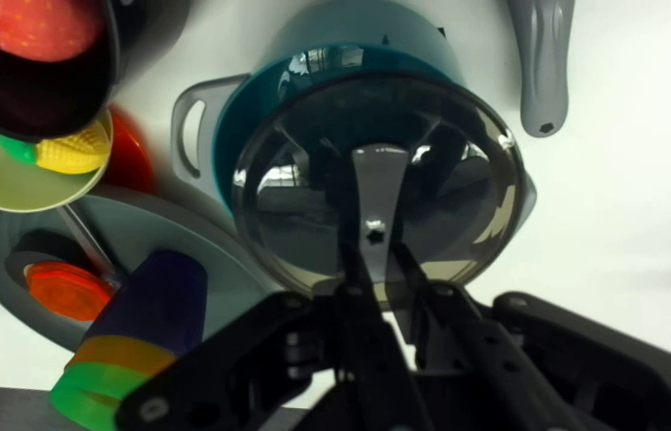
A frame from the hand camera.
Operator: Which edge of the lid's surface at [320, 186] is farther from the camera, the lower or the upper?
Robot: Lower
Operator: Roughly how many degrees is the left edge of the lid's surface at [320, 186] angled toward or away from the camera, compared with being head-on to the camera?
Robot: 0 degrees
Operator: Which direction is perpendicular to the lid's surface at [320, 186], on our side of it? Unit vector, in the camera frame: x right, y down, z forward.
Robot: x=0.03, y=0.57, z=-0.82
